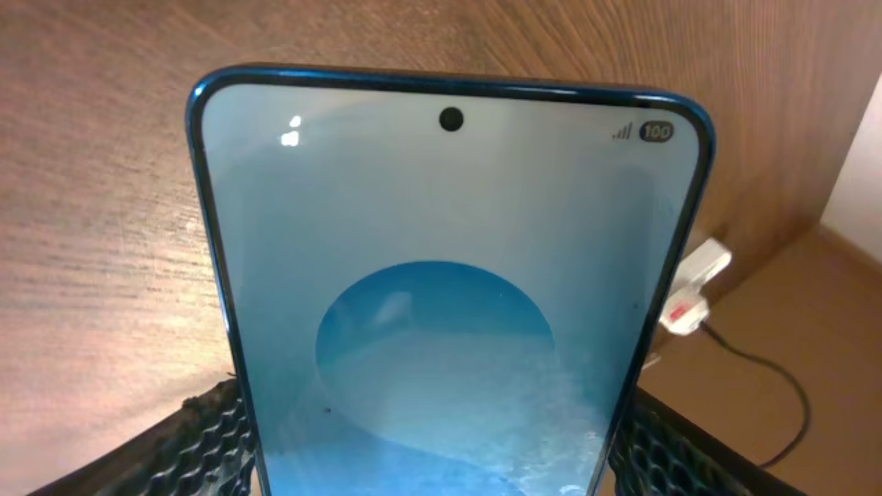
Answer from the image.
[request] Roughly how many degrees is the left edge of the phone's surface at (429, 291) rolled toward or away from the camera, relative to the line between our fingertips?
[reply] 0 degrees
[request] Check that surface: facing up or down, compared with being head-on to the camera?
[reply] Down
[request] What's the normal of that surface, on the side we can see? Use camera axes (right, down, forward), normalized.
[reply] x=-0.01, y=0.42, z=-0.91
